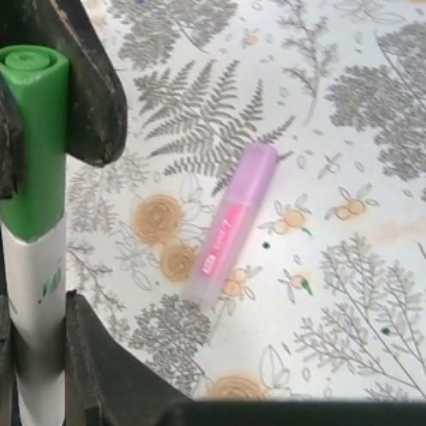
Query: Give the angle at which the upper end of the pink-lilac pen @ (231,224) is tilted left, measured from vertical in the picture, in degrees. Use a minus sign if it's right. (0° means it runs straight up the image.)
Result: -22
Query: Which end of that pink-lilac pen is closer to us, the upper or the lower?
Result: The lower end
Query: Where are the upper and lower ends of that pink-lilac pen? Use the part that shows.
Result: (264,143) and (199,303)
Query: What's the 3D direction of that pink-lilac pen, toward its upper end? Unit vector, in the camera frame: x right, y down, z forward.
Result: [0.35, -0.91, 0.20]
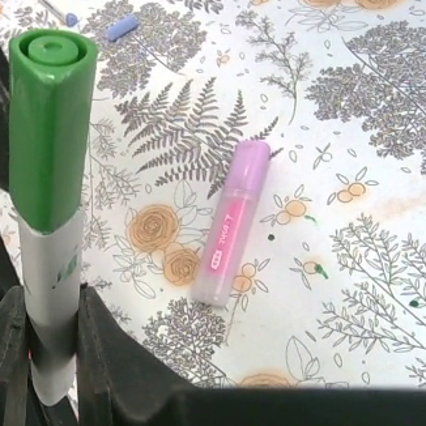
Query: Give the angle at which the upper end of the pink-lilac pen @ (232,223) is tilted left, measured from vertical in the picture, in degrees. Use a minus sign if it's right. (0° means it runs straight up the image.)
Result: -18
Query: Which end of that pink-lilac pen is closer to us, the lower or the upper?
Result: The lower end
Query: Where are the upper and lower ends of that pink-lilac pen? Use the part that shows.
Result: (258,140) and (206,303)
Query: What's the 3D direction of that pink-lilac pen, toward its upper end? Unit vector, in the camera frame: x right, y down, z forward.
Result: [0.28, -0.89, 0.35]
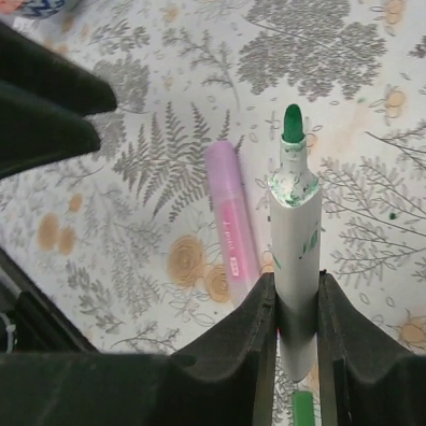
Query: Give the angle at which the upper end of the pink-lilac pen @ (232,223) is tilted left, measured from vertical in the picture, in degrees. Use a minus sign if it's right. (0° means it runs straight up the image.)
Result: 11
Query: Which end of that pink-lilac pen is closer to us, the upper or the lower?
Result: The lower end
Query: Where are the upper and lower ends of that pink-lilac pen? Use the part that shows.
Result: (216,141) and (248,303)
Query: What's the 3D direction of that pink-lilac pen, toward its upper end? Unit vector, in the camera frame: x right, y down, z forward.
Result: [-0.17, -0.93, 0.32]
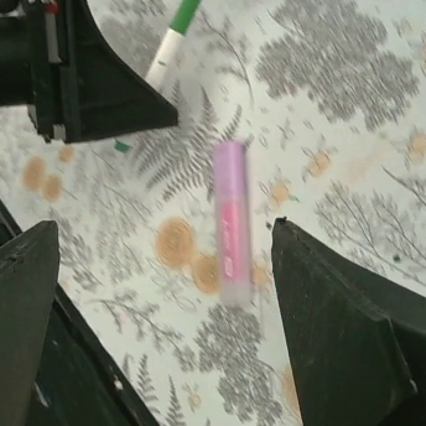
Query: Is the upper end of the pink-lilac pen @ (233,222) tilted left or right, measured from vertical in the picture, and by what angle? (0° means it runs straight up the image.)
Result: 4° left
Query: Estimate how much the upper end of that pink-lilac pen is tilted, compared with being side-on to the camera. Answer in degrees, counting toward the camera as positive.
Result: -7
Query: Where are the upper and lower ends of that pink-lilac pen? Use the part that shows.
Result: (228,141) and (238,306)
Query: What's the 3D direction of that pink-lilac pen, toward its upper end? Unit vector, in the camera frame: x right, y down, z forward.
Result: [-0.05, -0.99, 0.14]
